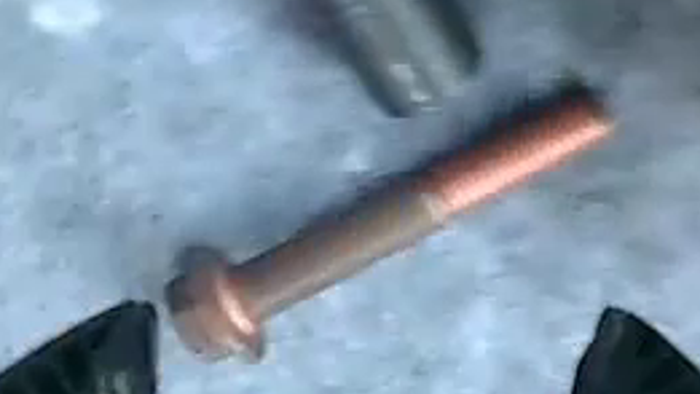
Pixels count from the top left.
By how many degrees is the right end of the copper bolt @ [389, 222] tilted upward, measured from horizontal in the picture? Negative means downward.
29
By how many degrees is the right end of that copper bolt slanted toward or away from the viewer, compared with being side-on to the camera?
9° toward the viewer
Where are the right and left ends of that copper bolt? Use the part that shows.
[602, 105] and [181, 336]
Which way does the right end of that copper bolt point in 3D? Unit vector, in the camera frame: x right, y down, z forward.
[0.86, -0.48, -0.17]
